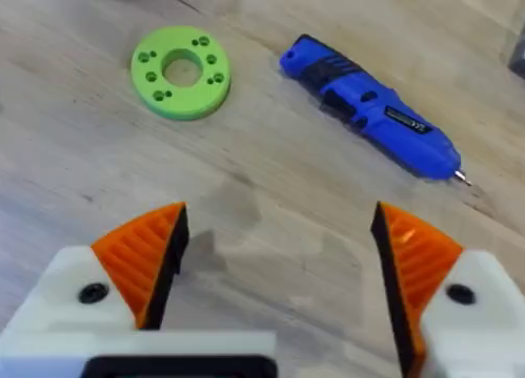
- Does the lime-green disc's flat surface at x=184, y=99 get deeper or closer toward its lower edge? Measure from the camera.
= Closer
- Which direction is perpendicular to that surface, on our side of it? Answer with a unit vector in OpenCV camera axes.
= (0.17, -0.15, -0.97)
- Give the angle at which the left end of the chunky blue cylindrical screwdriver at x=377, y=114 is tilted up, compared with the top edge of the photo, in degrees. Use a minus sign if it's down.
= 39
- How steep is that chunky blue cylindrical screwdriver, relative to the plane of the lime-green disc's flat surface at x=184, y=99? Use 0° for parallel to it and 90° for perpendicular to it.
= 2°
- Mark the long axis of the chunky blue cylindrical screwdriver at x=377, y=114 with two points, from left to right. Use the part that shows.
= x=290, y=45 and x=468, y=187
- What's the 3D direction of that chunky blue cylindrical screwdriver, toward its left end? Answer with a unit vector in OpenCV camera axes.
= (-0.78, -0.62, 0.00)
